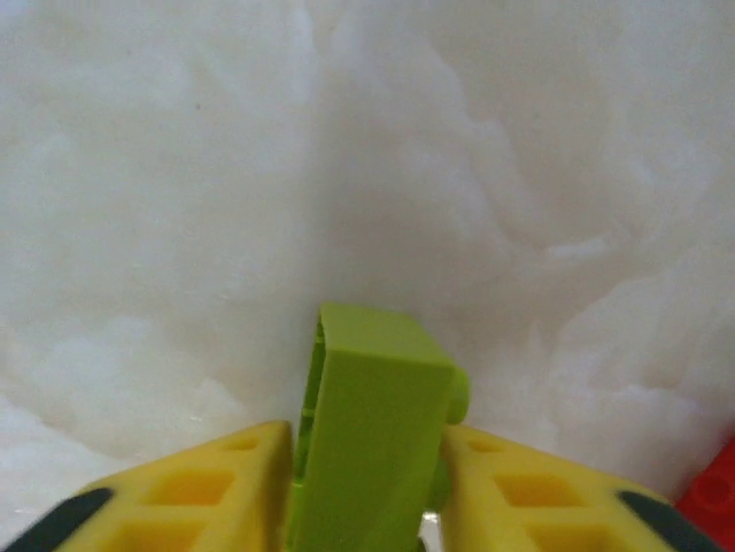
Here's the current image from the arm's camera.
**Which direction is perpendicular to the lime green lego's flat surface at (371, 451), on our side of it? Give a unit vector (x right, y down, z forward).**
[0.12, 0.12, -0.98]

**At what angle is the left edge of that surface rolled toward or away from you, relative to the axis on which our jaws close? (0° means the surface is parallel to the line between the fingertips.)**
toward by 7°

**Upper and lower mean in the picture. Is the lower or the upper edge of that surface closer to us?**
upper

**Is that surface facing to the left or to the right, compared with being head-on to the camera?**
right

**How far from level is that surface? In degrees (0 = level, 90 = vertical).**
2°

